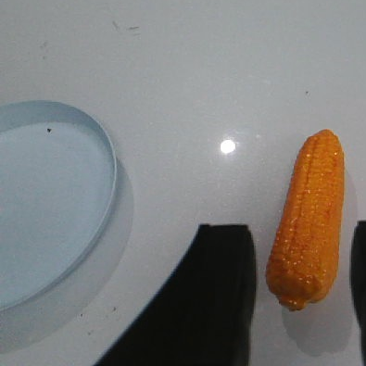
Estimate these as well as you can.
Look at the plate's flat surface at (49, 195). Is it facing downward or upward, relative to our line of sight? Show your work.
Normal (right, down, forward): (-0.27, -0.44, -0.86)
Result: Up.
